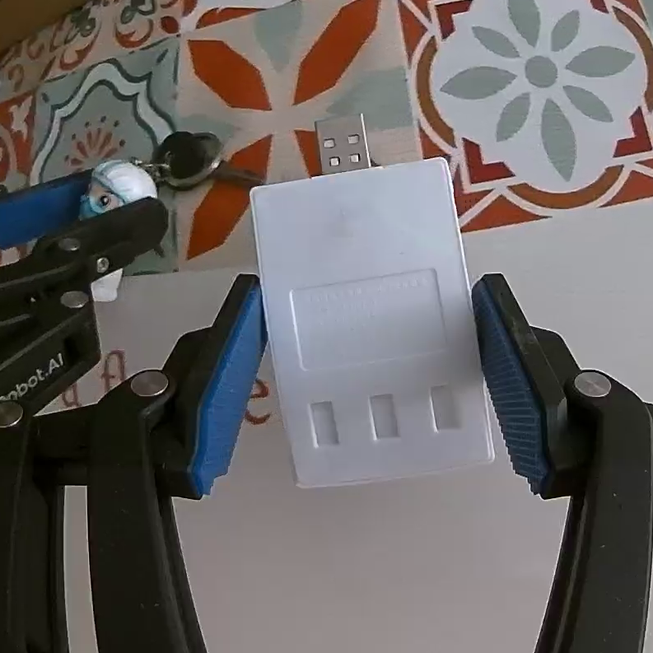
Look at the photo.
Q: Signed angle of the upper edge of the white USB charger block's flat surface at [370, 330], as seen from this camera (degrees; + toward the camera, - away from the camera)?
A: 6
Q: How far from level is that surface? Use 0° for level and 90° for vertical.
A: 10 degrees
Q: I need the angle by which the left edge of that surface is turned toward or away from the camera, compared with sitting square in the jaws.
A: away from the camera by 4 degrees
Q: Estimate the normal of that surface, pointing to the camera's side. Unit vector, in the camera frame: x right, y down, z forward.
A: (-0.15, 0.09, -0.98)
